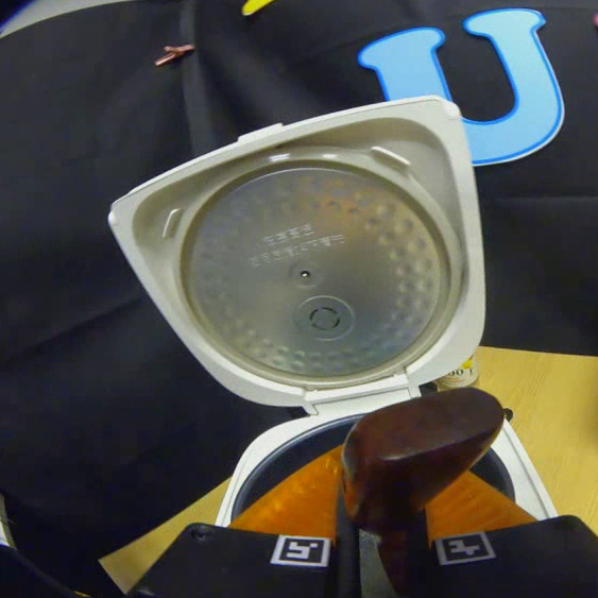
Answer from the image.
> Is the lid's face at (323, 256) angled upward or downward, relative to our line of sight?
down
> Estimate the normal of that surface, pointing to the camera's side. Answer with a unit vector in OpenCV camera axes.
x=-0.12, y=0.55, z=-0.82
